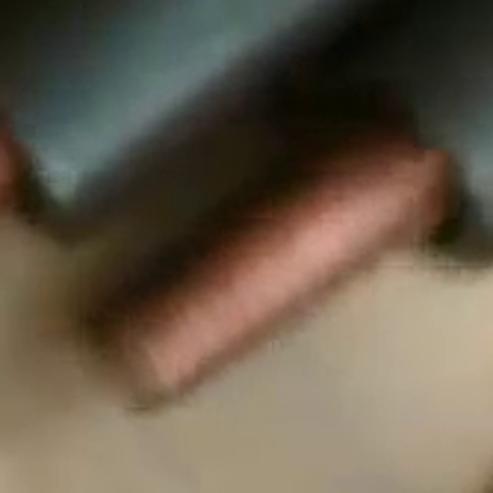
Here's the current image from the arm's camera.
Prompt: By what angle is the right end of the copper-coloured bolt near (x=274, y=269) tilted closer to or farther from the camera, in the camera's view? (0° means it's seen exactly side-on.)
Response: 14 deg farther

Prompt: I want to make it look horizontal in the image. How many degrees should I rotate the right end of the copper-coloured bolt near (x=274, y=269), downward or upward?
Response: turn it 35 deg down

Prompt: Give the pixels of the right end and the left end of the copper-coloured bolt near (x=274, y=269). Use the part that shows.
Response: (x=441, y=150) and (x=123, y=376)

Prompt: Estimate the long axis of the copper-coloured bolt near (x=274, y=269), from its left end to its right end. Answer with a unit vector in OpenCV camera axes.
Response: x=0.79, y=-0.57, z=0.24

